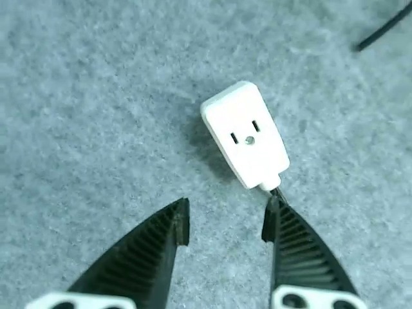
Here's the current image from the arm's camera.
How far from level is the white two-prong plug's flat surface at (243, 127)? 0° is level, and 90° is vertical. 5 degrees
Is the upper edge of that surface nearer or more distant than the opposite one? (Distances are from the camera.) nearer
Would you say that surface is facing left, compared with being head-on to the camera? no
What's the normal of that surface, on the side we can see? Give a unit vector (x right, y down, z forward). x=0.10, y=0.26, z=-0.96
